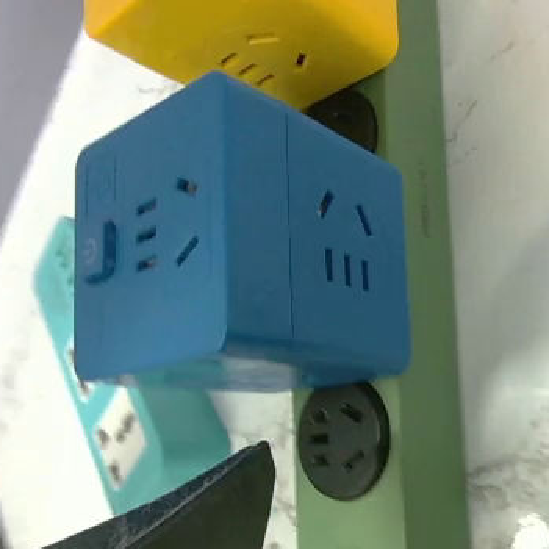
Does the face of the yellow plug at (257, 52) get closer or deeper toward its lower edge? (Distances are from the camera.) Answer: deeper
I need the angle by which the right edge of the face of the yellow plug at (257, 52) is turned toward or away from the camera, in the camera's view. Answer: away from the camera by 1°
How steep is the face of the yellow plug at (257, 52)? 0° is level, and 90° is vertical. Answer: 90°
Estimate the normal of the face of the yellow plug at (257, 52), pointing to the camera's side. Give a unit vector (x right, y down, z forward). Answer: (0.05, 0.94, -0.35)
